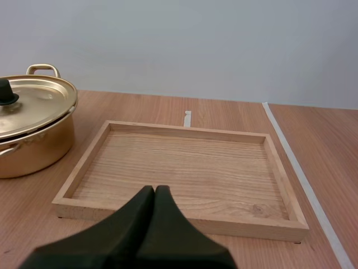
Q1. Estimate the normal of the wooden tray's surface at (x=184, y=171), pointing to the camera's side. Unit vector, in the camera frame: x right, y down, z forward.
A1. x=0.04, y=-0.80, z=-0.60

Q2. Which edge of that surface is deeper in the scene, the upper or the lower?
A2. The upper edge

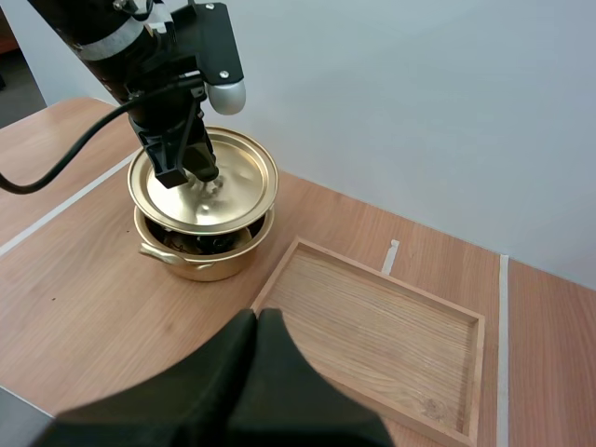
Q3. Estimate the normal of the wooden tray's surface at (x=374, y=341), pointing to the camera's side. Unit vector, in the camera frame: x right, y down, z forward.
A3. x=0.13, y=-0.69, z=-0.72

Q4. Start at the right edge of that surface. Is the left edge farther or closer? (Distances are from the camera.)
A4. Closer

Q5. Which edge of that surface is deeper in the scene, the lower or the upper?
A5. The upper edge

